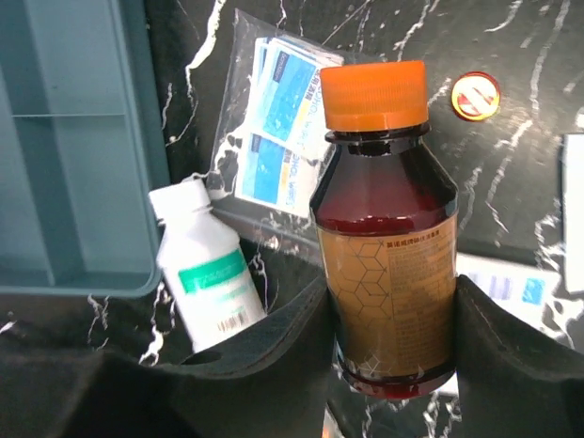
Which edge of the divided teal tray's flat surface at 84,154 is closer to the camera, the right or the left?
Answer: right
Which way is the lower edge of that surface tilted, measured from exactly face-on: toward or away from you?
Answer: away
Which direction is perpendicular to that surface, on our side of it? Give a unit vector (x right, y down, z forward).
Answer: x=-0.35, y=0.22, z=-0.91
